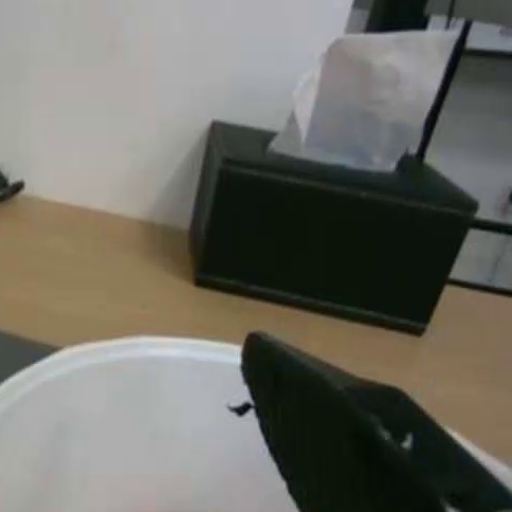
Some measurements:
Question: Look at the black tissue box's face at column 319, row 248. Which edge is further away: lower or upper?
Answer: Lower.

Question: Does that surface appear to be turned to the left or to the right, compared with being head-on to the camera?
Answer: Right.

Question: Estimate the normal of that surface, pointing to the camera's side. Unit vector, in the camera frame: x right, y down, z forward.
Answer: x=0.16, y=0.36, z=-0.92

